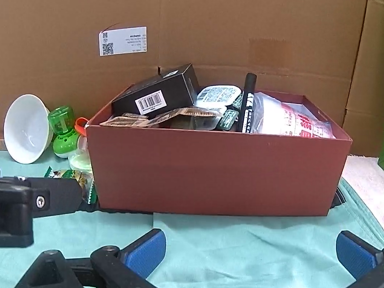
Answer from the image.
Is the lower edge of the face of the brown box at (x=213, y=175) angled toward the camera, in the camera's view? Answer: nope
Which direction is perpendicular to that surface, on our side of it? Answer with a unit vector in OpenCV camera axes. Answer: x=-0.04, y=0.45, z=-0.89
